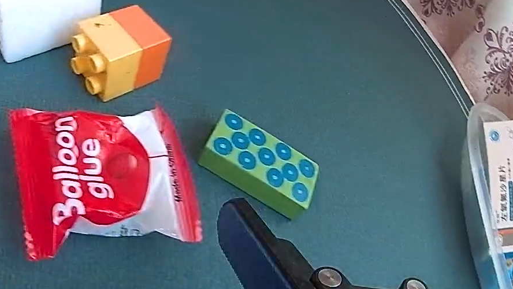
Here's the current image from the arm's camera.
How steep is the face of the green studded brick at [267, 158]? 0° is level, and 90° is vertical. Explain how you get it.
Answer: Normal (right, down, forward): (0.43, -0.52, -0.74)
Up: (0.43, -0.53, -0.73)
Result: 1 degree
